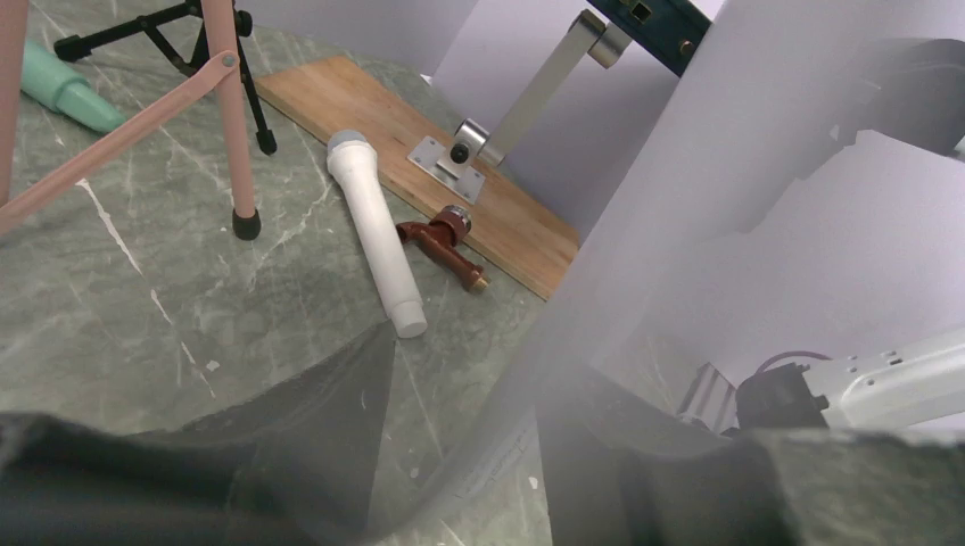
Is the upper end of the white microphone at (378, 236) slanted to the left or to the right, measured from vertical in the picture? left
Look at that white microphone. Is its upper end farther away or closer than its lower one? farther away
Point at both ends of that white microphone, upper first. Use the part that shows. (343, 130) and (412, 337)
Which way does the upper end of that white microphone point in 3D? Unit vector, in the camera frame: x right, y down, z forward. x=-0.36, y=-0.80, z=0.48
